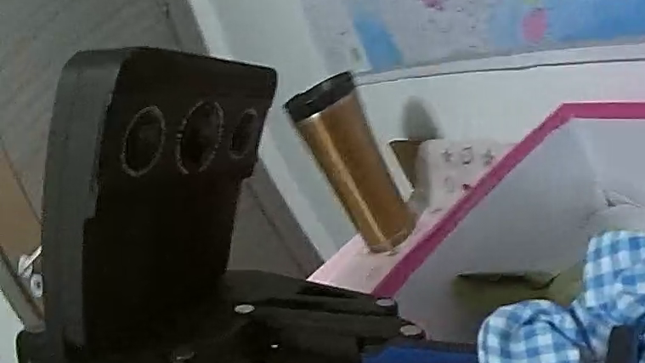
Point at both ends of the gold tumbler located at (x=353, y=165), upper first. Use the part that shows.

(x=310, y=84) and (x=401, y=244)

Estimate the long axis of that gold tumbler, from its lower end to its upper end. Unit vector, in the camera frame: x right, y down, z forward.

[-0.53, -0.79, -0.33]

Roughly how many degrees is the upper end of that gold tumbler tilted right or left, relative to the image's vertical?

30 degrees left

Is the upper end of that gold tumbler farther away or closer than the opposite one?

Closer

